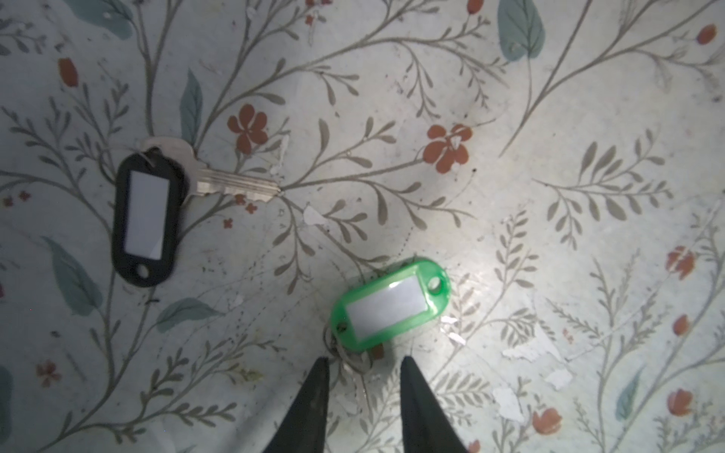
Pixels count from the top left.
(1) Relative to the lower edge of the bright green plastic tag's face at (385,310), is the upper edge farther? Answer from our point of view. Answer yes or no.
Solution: no
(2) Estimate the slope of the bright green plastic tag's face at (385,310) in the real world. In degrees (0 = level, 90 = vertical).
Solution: 1°
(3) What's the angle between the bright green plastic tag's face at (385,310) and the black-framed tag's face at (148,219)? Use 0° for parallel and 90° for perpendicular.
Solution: 5°
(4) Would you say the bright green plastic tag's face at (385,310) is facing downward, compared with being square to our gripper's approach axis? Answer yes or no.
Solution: no
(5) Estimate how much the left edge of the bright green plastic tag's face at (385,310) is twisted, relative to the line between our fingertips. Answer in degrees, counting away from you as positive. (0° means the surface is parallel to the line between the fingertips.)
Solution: 0
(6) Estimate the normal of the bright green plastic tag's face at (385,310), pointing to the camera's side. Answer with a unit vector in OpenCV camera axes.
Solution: x=0.02, y=0.08, z=-1.00
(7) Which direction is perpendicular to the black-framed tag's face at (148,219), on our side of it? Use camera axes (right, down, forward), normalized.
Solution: x=0.02, y=0.18, z=-0.98
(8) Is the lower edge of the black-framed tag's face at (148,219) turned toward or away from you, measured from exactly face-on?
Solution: away from me
